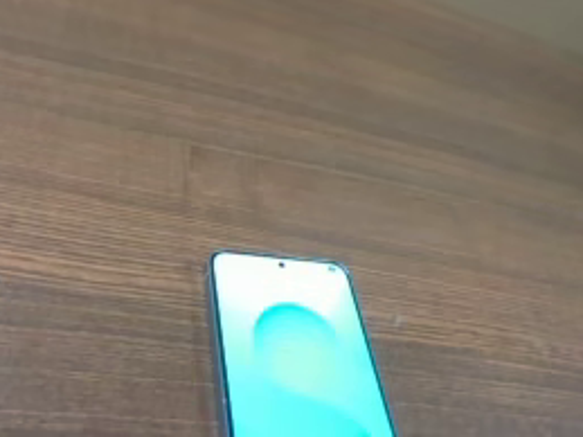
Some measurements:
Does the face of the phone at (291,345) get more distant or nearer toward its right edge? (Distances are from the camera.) More distant
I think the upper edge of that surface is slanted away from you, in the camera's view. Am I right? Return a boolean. True
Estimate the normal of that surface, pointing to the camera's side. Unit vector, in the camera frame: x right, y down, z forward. (0.38, -0.65, -0.66)
